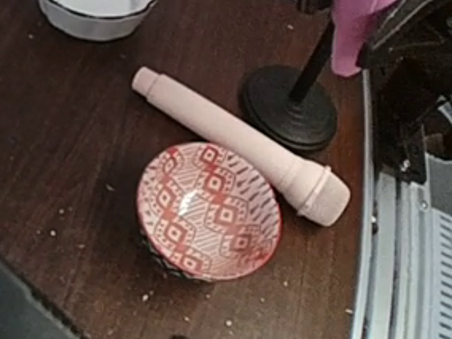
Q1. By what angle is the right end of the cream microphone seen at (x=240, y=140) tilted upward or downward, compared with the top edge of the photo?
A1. 32° downward

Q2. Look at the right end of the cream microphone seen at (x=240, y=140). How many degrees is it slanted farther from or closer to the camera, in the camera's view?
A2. 7° closer to the camera

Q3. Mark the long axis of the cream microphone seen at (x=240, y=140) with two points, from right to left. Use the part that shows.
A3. (x=344, y=208) and (x=135, y=76)

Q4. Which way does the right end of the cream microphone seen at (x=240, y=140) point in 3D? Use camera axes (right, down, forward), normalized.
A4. (0.84, 0.54, -0.12)

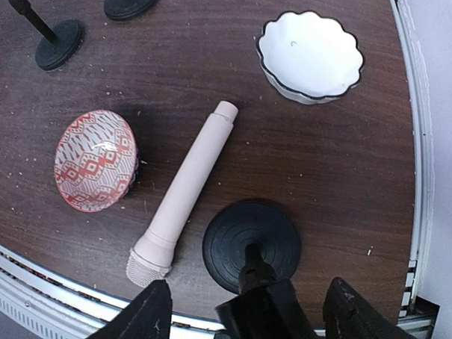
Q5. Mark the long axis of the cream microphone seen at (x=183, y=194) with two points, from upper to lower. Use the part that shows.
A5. (x=230, y=103) and (x=140, y=286)

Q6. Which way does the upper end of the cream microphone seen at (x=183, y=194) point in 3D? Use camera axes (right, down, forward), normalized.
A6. (0.43, -0.88, 0.19)

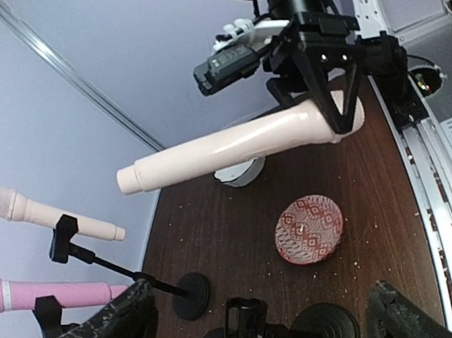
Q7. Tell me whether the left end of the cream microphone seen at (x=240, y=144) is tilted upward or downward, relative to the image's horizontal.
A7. Downward

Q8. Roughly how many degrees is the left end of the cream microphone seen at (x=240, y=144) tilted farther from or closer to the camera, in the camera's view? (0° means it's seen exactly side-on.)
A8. 5° farther from the camera

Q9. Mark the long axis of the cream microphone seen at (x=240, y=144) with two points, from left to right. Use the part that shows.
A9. (x=118, y=183) and (x=363, y=108)

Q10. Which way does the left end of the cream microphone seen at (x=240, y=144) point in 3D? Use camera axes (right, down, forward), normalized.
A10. (-0.95, 0.29, 0.15)

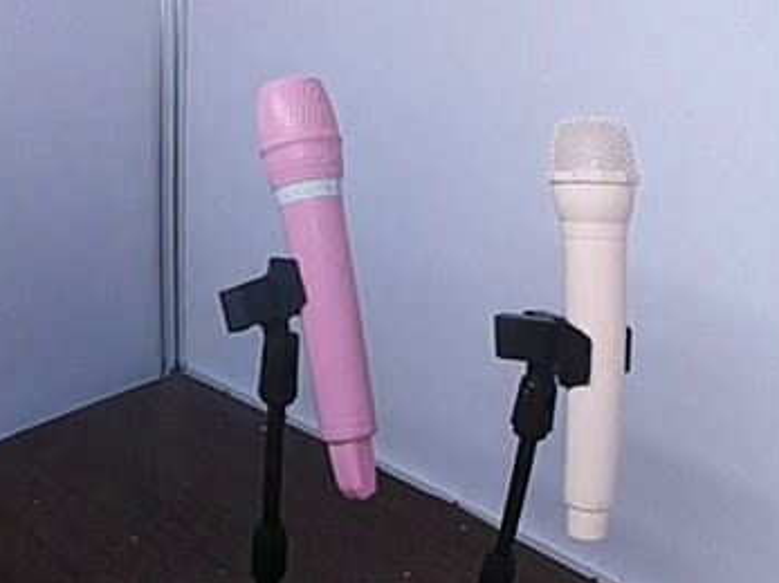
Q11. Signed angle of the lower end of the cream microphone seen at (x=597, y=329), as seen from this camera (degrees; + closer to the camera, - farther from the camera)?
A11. -11

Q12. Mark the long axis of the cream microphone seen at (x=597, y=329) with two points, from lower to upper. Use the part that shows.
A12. (x=591, y=540) and (x=587, y=117)

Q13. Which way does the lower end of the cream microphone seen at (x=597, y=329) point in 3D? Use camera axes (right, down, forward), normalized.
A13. (0.08, 0.99, 0.13)

